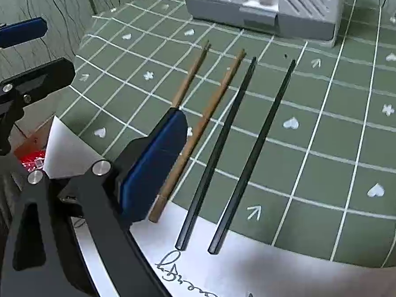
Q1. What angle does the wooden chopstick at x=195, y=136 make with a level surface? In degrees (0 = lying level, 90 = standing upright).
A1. 1 degree

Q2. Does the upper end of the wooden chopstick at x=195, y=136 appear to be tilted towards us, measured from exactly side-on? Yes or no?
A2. no

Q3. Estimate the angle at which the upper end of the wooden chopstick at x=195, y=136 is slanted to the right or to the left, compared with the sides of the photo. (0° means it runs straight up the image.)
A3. 29 degrees to the right

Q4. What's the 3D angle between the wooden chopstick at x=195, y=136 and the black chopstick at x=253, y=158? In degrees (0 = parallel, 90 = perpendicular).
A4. 2 degrees

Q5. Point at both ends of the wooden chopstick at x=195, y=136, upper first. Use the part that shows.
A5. x=244, y=50 and x=151, y=221

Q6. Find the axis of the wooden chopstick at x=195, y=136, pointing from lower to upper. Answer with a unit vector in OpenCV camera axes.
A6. [0.45, -0.83, 0.35]

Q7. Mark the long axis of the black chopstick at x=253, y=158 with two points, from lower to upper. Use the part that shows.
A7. x=211, y=254 and x=294, y=59

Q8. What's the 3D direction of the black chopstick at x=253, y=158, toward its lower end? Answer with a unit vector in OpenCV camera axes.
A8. [-0.47, 0.82, -0.33]

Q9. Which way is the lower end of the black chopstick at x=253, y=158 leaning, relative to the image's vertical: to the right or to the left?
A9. to the left

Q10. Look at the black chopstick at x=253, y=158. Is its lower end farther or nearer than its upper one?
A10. nearer

